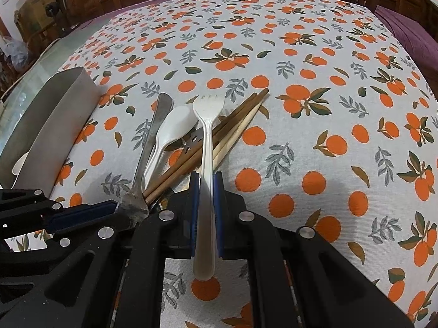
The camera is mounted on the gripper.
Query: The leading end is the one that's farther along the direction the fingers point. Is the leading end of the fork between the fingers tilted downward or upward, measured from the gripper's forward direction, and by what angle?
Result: upward by 35 degrees
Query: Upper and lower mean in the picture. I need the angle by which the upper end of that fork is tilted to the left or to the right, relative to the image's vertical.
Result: 0 degrees
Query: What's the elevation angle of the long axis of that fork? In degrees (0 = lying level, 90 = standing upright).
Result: 4 degrees
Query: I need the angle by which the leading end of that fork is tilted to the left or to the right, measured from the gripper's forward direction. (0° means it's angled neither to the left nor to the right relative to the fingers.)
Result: to the right by 1 degree
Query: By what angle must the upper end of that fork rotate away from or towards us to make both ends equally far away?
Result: turn it towards us by 30 degrees
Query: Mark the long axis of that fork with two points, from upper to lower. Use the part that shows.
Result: (207, 95) and (206, 280)
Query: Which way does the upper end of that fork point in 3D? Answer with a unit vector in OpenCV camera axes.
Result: x=-0.03, y=-0.86, z=0.50
